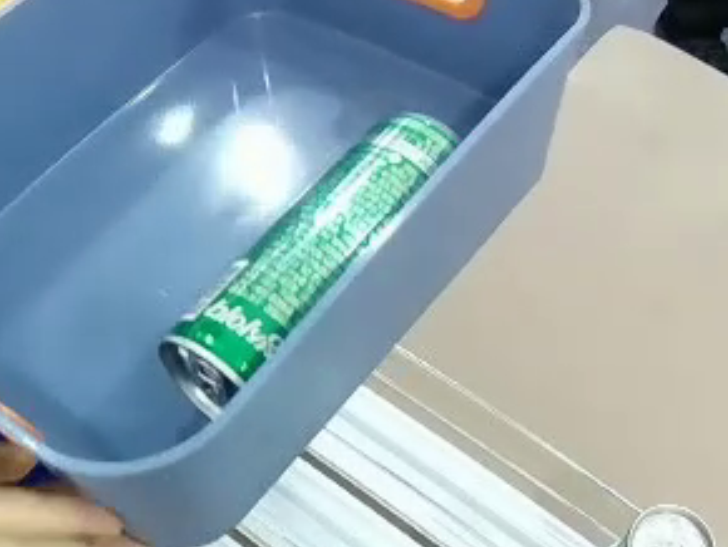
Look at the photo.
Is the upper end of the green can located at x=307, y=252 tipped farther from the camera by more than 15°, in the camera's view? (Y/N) Y
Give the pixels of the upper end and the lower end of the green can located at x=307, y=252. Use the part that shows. x=435, y=117 and x=180, y=390
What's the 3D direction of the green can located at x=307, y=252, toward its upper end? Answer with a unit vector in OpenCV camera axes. [0.58, -0.66, 0.48]
